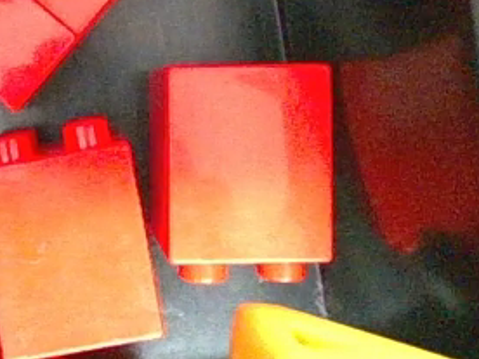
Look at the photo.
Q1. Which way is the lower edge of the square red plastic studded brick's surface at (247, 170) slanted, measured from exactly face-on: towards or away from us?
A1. Away from us.

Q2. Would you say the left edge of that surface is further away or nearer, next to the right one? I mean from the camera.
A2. Nearer.

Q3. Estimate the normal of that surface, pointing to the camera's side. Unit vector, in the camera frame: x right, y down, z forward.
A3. (0.22, 0.15, -0.96)

